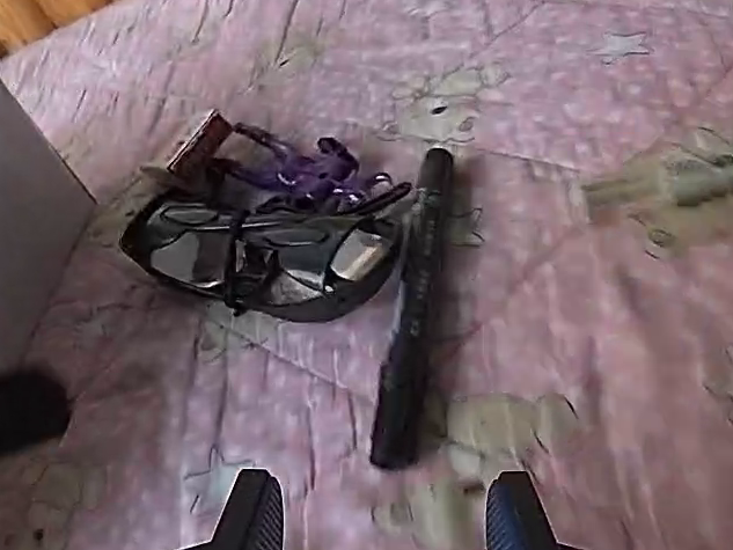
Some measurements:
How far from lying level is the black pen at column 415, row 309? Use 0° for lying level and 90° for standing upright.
1 degree
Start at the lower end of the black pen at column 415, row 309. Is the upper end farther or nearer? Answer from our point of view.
Farther
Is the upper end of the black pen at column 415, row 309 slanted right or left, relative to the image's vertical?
Right
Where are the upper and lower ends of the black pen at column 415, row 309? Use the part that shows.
column 440, row 148 and column 389, row 469
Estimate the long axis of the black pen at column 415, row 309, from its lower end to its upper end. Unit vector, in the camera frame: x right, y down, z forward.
x=0.17, y=-0.79, z=0.58
